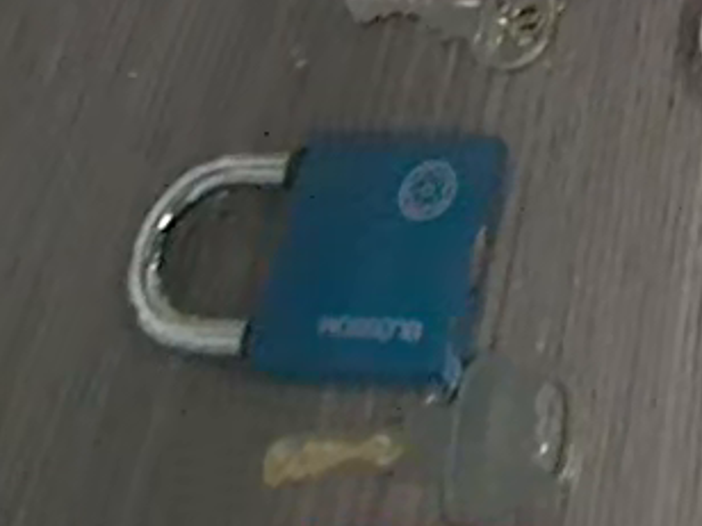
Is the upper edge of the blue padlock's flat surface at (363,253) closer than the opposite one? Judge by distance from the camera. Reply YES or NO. NO
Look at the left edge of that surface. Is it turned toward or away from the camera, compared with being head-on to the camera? Away.
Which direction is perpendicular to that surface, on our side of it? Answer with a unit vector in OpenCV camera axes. [-0.30, -0.26, -0.92]
